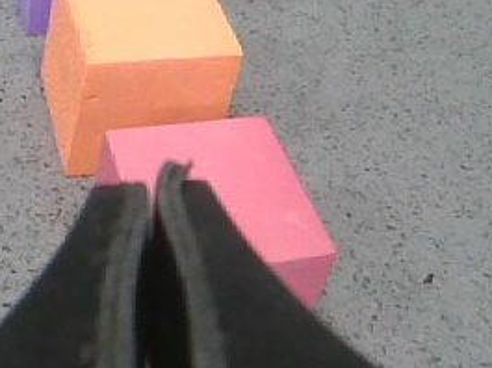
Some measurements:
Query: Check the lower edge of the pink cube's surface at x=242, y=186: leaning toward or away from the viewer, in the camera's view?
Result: toward
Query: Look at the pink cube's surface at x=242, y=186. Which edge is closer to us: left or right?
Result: left
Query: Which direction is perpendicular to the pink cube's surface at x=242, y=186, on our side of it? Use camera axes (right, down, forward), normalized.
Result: x=0.23, y=-0.66, z=-0.71
